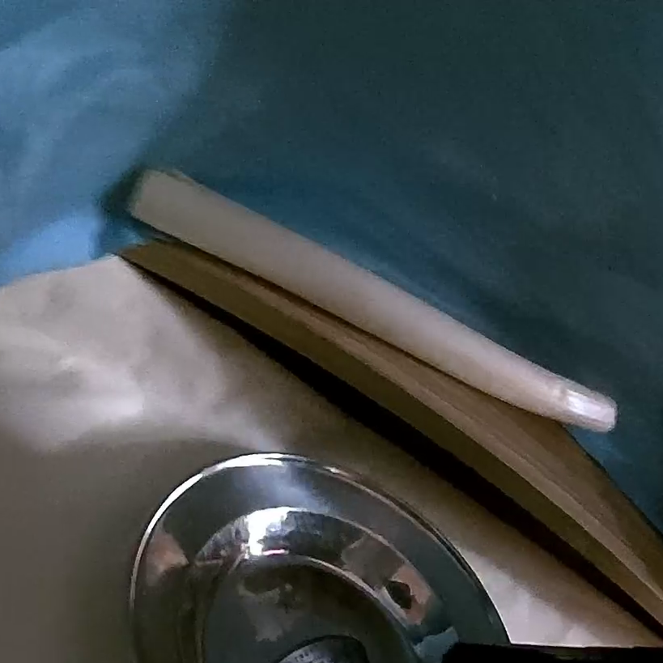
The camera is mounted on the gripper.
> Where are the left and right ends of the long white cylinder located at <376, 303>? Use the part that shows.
<129, 198> and <603, 445>
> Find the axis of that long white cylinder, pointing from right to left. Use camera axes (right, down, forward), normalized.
x=-0.86, y=-0.40, z=-0.30
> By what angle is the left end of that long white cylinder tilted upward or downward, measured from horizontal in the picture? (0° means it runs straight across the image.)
up by 28°
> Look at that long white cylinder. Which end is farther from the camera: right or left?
right
